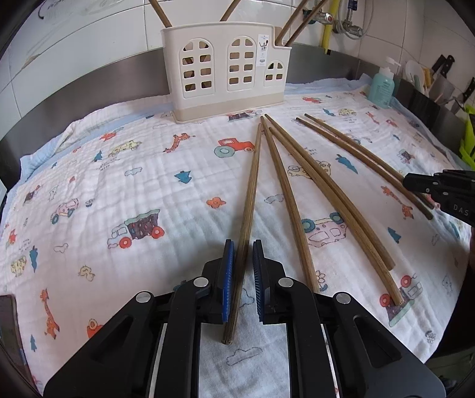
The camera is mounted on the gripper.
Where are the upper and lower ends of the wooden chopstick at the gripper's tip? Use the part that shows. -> (260,123) and (228,344)
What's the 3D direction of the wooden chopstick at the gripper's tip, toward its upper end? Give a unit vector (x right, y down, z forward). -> [0.15, -0.77, 0.62]
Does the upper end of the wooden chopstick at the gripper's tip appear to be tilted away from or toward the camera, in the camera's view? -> Away
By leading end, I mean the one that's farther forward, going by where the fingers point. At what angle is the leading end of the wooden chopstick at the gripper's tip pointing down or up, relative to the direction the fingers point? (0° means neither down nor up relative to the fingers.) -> 36 deg up
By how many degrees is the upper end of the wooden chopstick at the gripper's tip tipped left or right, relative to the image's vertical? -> 8 deg right
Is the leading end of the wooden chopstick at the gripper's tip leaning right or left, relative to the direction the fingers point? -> Right
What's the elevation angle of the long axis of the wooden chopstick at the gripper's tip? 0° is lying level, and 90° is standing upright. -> 1 deg
